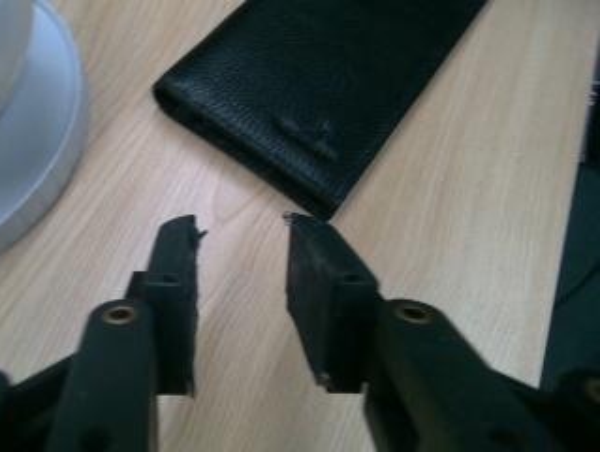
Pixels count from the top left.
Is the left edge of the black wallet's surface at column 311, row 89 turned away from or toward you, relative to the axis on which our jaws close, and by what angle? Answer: toward me by 5 degrees
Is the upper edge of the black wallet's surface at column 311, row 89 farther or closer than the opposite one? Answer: farther
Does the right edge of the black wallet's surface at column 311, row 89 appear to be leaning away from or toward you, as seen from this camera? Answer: away from me
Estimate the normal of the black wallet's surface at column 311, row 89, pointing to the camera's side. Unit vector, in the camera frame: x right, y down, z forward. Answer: [0.30, -0.38, -0.87]
